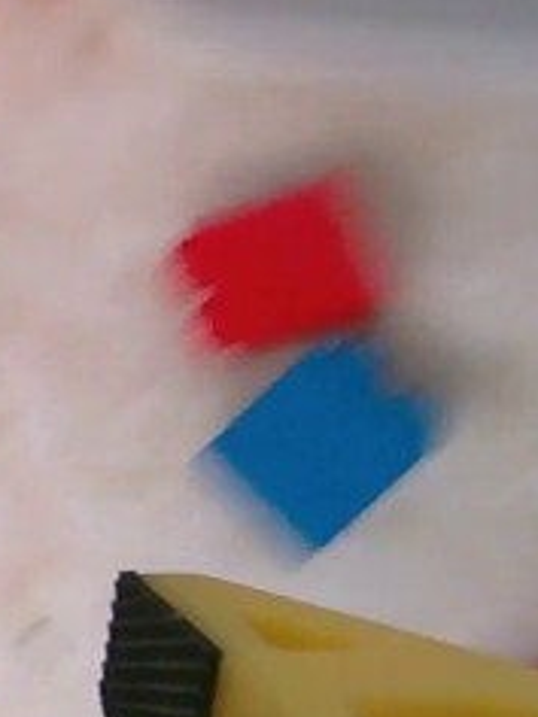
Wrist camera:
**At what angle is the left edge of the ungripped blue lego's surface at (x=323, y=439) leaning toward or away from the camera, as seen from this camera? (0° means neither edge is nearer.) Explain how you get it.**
Normal (right, down, forward): (-0.07, -0.13, -0.99)
Result: 2° away from the camera

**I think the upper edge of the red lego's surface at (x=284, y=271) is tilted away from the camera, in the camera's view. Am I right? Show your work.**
Normal (right, down, forward): (-0.10, -0.13, -0.99)
Result: Yes

